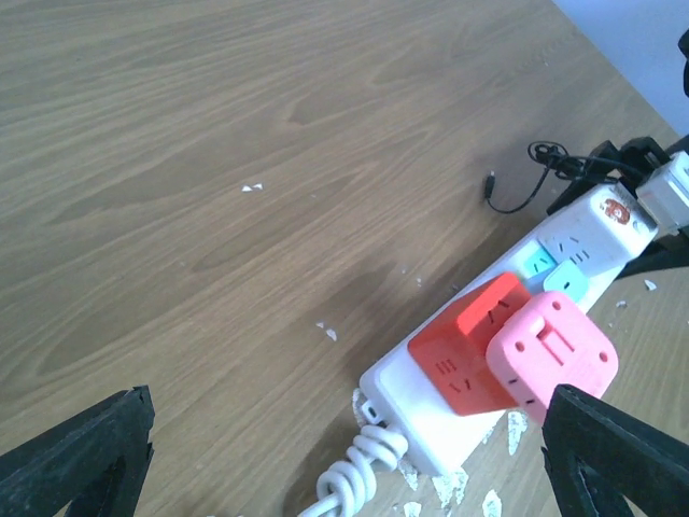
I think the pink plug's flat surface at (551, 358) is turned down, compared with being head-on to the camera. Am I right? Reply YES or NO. NO
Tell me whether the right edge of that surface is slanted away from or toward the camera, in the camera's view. away
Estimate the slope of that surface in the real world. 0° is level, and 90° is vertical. 4°
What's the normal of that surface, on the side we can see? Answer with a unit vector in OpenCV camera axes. (0.33, -0.40, -0.86)
